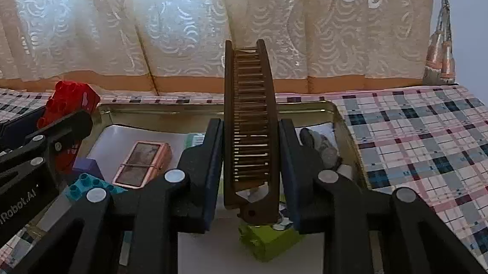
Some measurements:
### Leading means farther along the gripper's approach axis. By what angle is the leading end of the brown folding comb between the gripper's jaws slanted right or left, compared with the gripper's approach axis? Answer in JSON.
{"direction": "left", "degrees": 2}

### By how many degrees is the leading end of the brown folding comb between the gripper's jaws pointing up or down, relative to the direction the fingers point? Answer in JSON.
{"direction": "up", "degrees": 35}

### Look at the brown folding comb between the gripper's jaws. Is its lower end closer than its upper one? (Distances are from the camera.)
Yes

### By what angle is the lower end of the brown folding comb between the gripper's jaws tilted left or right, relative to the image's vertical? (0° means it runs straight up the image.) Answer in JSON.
{"direction": "right", "degrees": 2}

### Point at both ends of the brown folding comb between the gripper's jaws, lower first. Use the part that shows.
(x=254, y=225) and (x=247, y=39)

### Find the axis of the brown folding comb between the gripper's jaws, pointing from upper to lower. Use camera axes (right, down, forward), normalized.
[0.02, 0.92, -0.40]

